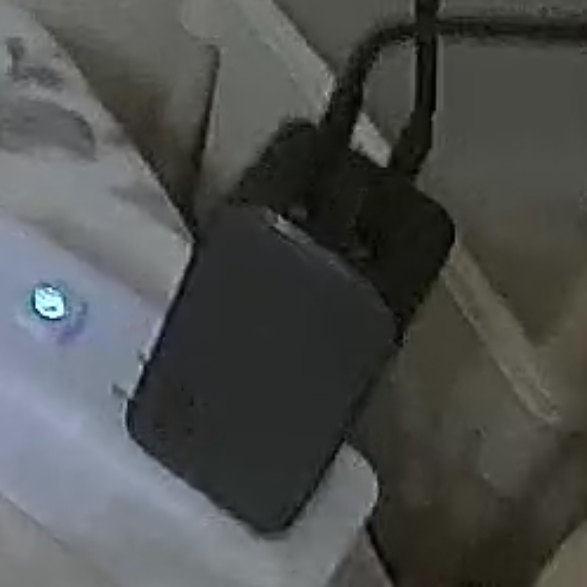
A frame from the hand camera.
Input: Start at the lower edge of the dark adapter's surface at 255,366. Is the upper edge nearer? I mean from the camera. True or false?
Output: true
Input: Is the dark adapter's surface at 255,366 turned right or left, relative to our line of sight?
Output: left
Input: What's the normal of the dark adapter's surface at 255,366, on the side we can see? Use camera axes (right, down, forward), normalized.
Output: (-0.36, 0.51, -0.78)
